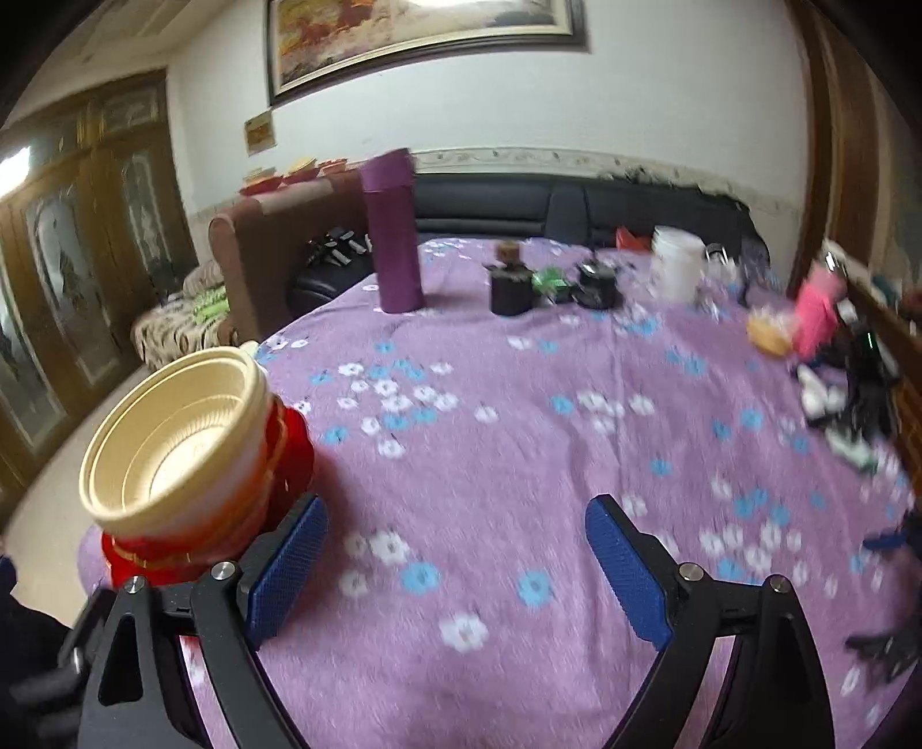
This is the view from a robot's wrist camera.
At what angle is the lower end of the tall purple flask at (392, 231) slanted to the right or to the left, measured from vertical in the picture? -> 7 degrees right
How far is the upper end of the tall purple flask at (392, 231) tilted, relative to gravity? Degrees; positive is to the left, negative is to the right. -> -1
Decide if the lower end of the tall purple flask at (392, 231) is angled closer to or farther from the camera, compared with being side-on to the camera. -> Farther
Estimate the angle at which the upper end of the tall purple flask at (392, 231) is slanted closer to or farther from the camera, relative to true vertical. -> 1 degree closer
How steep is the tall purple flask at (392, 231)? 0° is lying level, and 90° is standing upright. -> 89 degrees
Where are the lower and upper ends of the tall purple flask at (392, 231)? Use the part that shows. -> (403, 313) and (383, 150)
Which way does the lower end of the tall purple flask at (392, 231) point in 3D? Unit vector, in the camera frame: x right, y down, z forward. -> x=0.04, y=0.80, z=0.60
